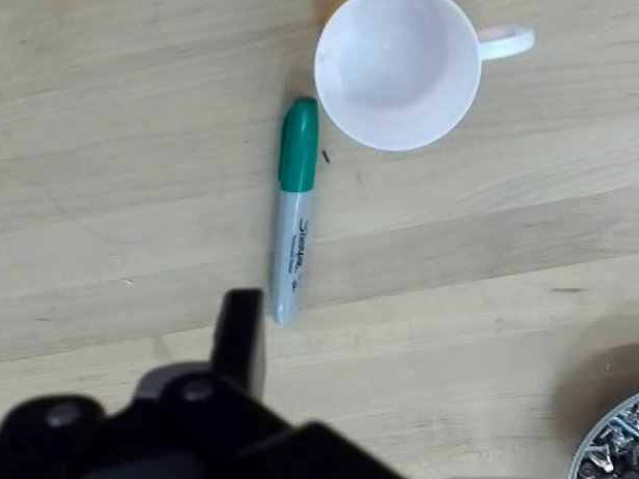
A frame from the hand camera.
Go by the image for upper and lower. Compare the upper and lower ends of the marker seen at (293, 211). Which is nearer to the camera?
Upper.
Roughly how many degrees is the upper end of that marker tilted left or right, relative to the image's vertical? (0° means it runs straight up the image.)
6° right.
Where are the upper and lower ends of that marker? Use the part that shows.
(304, 98) and (282, 323)
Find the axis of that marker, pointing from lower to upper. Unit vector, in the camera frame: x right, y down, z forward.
(0.11, -0.92, -0.37)
